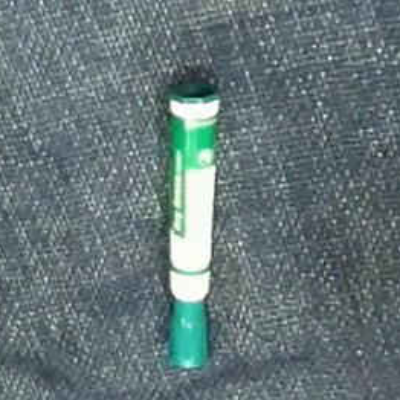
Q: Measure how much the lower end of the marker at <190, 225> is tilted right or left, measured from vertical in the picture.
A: 2° left
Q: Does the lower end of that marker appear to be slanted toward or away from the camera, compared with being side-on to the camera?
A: away
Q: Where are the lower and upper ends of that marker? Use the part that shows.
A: <187, 369> and <194, 83>
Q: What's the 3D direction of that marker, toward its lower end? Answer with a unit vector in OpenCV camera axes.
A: (-0.03, 0.88, 0.48)
